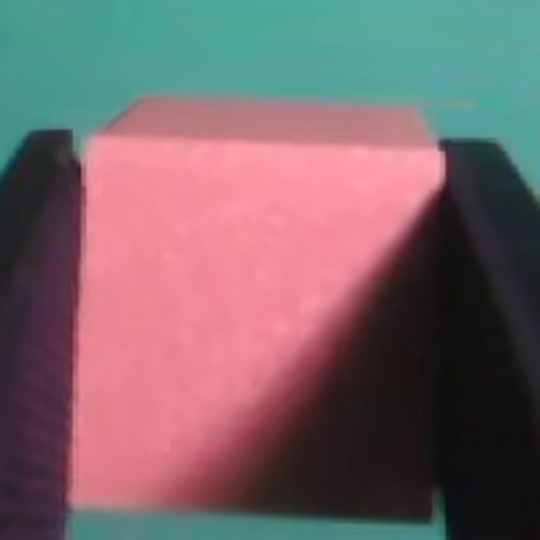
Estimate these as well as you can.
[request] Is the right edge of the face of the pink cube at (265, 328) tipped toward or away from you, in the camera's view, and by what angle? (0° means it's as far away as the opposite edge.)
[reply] toward by 1 deg
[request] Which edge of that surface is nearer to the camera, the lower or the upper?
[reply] upper
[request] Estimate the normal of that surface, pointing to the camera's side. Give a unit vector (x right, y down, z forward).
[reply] [-0.01, 0.28, -0.96]
